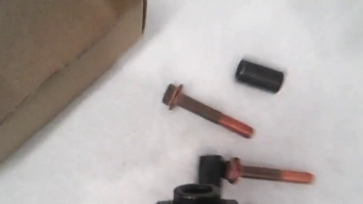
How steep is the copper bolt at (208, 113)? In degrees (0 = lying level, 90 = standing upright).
1 deg.
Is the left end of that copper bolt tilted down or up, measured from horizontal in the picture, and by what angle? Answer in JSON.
{"direction": "up", "degrees": 26}
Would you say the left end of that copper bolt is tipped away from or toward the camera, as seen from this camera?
Toward.
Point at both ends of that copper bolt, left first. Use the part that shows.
(165, 92) and (253, 134)
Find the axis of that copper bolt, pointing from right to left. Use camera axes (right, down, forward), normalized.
x=-0.90, y=-0.43, z=-0.08
